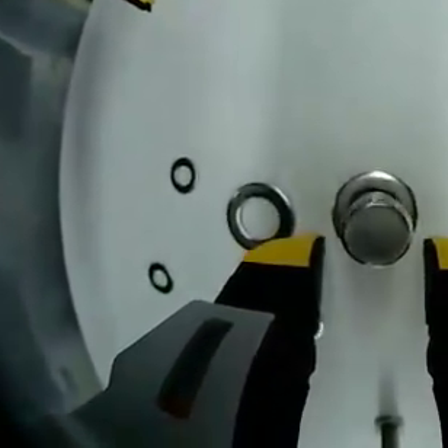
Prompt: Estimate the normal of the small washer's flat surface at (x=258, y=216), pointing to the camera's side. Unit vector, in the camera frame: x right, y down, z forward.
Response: (-0.47, 0.11, -0.88)

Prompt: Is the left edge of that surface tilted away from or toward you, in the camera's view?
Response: away

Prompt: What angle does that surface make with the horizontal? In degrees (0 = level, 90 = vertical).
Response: 0 degrees

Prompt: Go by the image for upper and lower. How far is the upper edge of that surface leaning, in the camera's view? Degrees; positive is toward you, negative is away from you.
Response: 6

